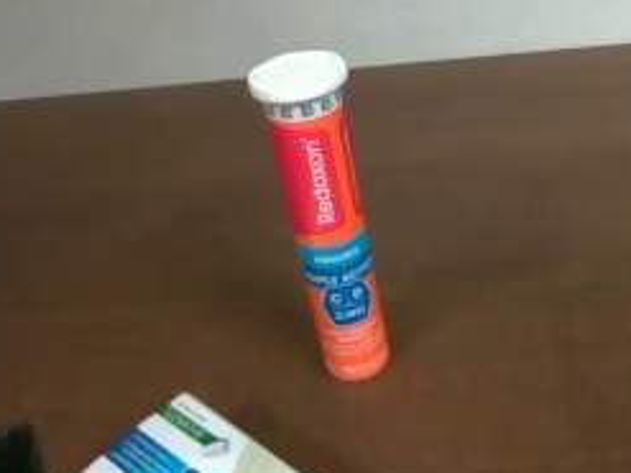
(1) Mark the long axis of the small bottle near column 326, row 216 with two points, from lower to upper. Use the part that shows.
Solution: column 362, row 379 and column 289, row 53
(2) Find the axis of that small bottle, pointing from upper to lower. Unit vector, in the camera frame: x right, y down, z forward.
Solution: x=0.19, y=0.78, z=0.60
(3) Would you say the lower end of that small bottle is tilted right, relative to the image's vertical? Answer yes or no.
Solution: Yes
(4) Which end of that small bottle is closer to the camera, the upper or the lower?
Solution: Upper
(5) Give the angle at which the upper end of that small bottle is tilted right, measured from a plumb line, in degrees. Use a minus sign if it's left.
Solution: 0
